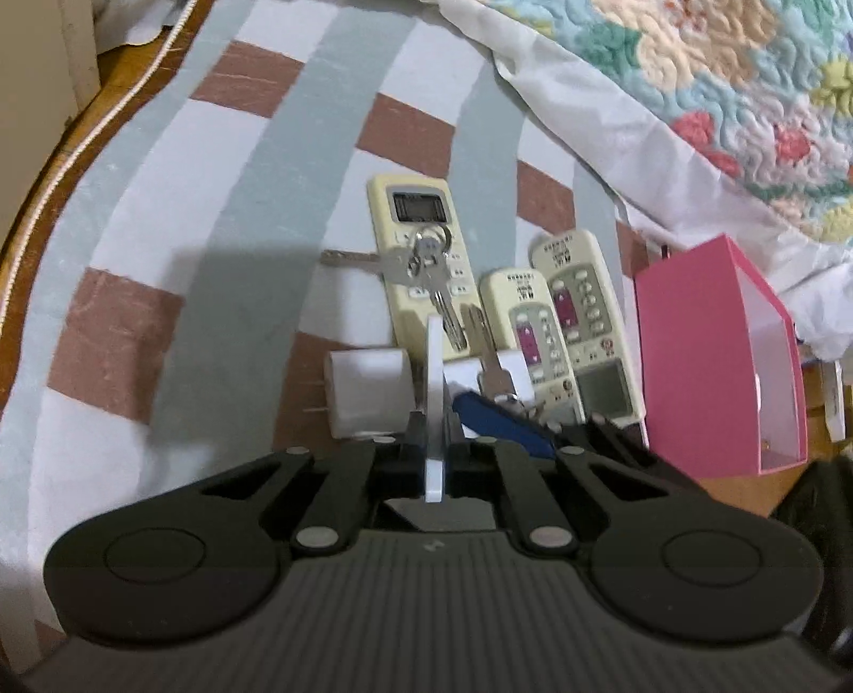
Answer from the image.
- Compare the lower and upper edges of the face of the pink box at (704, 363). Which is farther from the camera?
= the upper edge
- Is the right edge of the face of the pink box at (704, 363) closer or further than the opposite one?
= closer
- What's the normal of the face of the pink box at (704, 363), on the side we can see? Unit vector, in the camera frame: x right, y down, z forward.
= (-0.90, -0.21, -0.38)
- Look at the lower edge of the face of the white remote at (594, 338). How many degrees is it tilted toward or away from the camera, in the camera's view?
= 2° away from the camera
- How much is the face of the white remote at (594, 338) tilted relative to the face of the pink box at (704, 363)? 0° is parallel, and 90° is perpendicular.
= 30°
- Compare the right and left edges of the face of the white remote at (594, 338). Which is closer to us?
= the right edge
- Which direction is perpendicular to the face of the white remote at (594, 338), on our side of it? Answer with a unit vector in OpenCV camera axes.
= (-0.65, 0.04, -0.76)
